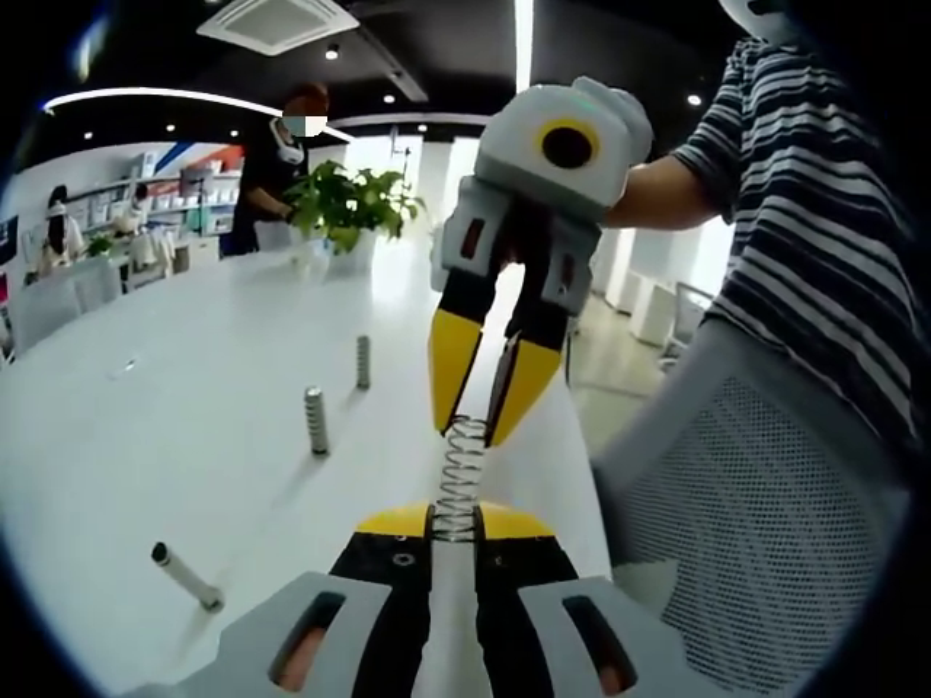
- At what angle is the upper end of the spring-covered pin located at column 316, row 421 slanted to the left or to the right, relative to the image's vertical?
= 8° to the left
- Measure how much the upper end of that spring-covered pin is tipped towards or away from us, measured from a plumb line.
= 1° away from us
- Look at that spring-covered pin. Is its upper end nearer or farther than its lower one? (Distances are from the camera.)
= nearer
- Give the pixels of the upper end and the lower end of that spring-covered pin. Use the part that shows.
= column 311, row 387 and column 321, row 455
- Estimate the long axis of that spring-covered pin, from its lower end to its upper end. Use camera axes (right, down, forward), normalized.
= x=0.15, y=-0.91, z=-0.39
